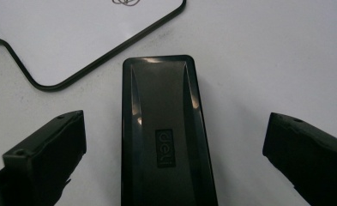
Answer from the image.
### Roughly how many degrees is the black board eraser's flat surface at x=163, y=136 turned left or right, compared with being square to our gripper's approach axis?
3 degrees left.

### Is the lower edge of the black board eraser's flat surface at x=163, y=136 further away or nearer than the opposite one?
Nearer.

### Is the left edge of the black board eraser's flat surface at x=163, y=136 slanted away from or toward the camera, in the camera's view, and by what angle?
1 degree toward.

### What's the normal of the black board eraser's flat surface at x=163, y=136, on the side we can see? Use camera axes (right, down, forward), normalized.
[0.04, -0.38, -0.92]

